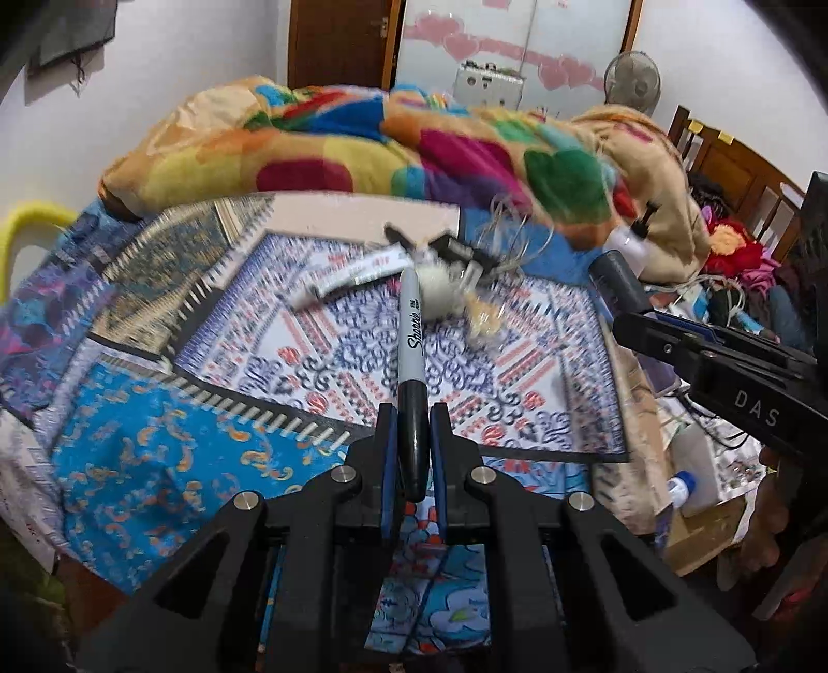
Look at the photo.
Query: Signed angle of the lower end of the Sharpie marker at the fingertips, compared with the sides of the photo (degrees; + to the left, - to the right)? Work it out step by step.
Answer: Ends: lower x=415, y=501; upper x=409, y=268
Result: -2
